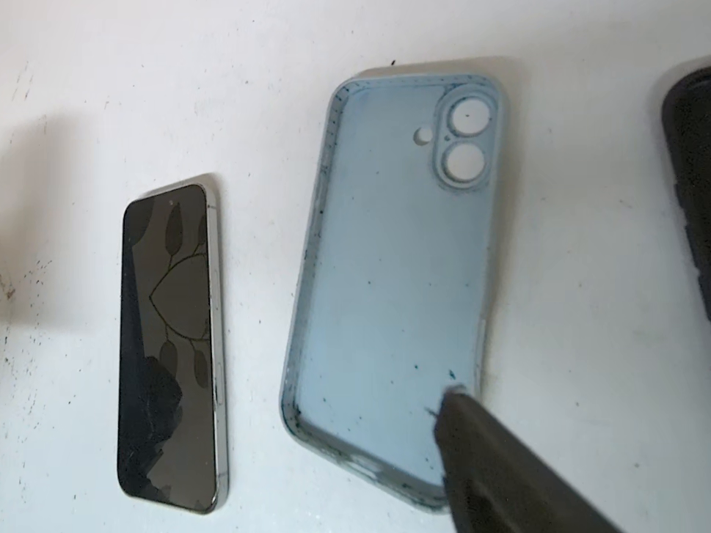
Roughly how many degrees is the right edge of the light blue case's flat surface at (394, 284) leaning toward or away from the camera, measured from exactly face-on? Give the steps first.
Normal (right, down, forward): x=-0.41, y=-0.09, z=-0.91
Result: toward the camera by 20°
